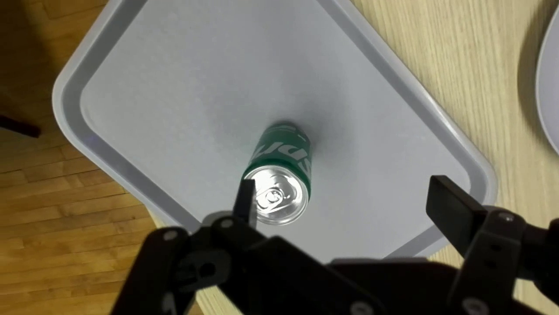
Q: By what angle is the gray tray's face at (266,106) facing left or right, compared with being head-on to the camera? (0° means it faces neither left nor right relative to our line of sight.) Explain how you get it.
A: Normal (right, down, forward): [-0.10, 0.37, -0.92]
Result: 8 degrees left
